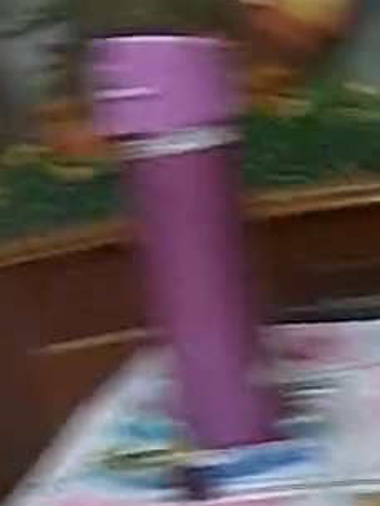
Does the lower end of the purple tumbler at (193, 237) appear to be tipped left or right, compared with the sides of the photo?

right

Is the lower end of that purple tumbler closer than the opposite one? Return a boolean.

false

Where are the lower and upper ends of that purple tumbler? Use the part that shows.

(231, 451) and (163, 24)

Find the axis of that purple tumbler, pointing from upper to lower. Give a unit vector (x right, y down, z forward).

x=0.18, y=0.96, z=0.20

